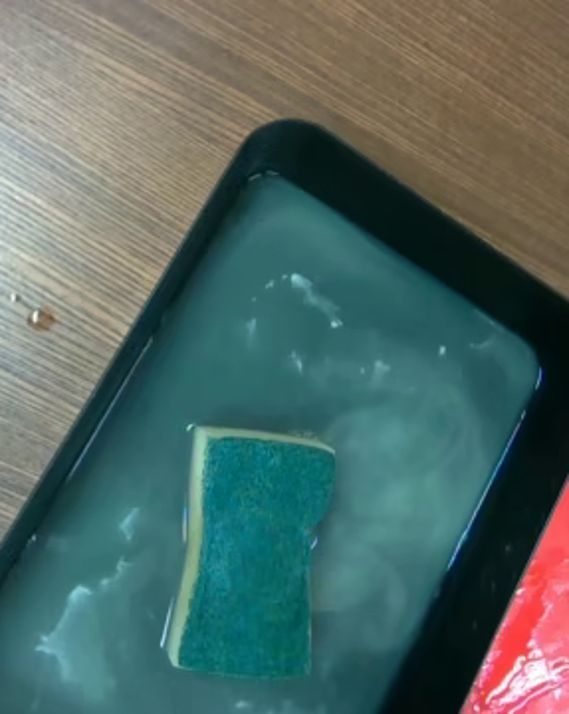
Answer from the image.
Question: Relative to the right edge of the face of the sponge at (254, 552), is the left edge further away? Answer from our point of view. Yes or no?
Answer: No.

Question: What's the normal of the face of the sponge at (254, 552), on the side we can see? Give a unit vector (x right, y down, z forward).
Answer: x=0.21, y=-0.07, z=-0.97

